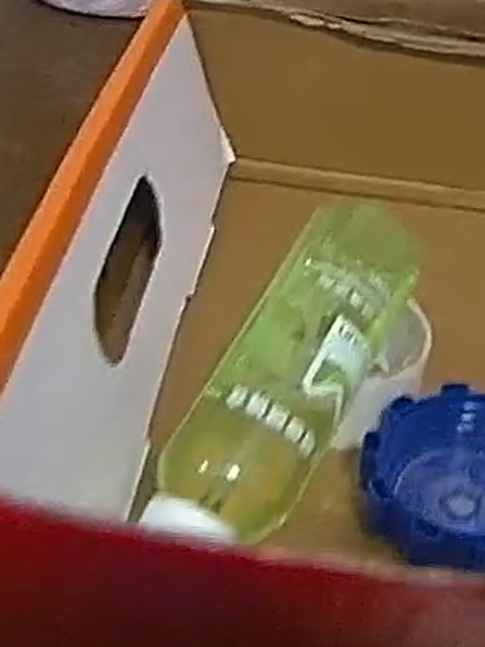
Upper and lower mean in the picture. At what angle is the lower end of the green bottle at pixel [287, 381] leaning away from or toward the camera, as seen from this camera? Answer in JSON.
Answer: {"direction": "toward", "degrees": 24}
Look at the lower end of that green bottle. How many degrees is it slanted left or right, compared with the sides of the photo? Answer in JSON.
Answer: {"direction": "left", "degrees": 30}
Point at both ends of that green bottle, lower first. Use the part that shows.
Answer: [188, 551] and [384, 208]
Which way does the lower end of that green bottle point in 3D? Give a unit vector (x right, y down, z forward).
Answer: (-0.47, 0.78, -0.42)
